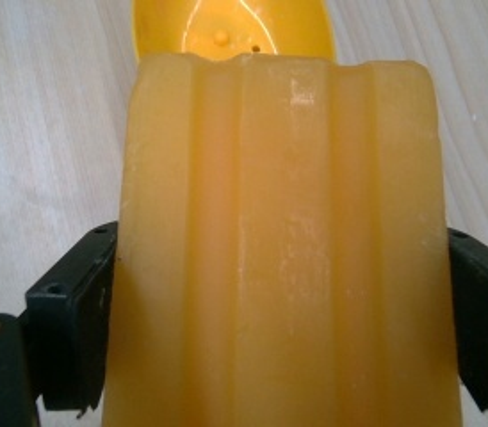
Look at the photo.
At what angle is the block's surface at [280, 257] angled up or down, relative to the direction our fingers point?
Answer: 27 degrees up
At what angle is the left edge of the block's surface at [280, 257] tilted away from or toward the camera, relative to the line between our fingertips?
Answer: 0 degrees
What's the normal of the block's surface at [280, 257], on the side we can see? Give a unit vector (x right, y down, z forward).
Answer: [0.03, -0.16, -0.99]
